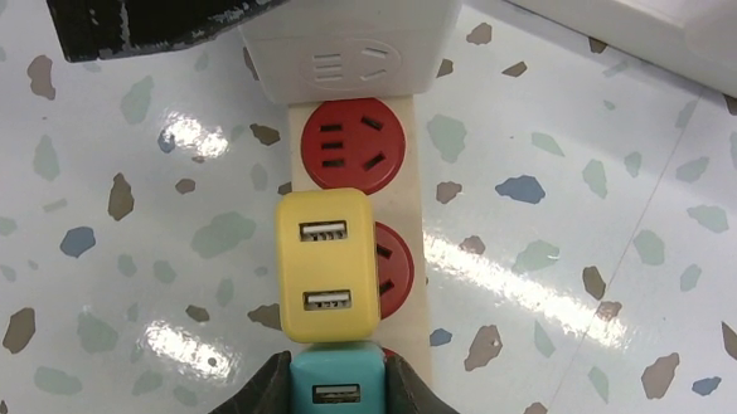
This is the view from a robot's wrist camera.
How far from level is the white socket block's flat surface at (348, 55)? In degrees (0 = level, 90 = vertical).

88 degrees

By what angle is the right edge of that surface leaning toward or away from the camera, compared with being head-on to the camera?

Away from the camera by 2 degrees

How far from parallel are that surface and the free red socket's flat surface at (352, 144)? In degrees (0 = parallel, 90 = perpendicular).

86 degrees

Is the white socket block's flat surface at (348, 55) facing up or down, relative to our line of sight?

Down

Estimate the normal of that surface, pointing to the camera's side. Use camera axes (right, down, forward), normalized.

[0.03, 0.97, -0.23]

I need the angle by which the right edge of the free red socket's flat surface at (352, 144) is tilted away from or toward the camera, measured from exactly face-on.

Toward the camera by 5 degrees

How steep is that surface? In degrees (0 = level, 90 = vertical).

4 degrees

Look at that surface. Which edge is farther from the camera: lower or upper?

The upper edge

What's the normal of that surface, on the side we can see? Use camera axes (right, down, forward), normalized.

[-0.04, -0.17, -0.99]

